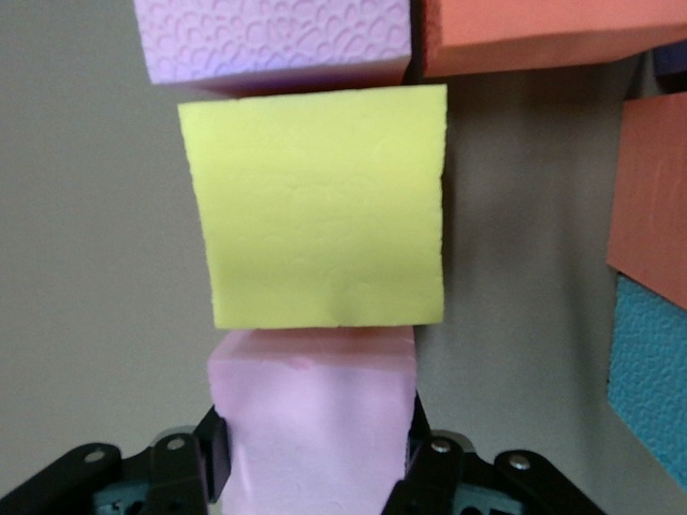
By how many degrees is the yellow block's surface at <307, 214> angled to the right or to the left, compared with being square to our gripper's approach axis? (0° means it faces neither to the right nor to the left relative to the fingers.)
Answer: 3° left
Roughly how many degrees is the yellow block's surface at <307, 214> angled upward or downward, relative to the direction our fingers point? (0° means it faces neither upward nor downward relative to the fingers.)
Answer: 13° down
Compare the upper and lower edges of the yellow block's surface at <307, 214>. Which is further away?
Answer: lower
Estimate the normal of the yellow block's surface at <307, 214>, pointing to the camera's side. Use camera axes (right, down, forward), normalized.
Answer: (-0.06, 0.29, -0.95)
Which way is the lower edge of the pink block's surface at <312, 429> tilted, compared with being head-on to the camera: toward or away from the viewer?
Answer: away
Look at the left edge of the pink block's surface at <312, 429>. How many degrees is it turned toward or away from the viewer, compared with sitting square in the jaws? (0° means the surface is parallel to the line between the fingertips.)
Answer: 5° away
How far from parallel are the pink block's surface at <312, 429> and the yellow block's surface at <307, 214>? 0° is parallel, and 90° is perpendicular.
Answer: 3°
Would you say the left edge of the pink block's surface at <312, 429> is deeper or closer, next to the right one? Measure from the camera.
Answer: deeper
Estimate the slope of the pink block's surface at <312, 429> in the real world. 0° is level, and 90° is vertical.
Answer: 2°
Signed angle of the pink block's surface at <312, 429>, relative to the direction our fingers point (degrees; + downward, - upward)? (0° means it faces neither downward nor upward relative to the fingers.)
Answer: 11
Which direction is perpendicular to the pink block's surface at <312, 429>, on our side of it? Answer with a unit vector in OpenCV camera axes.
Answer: (-0.10, 0.26, -0.96)
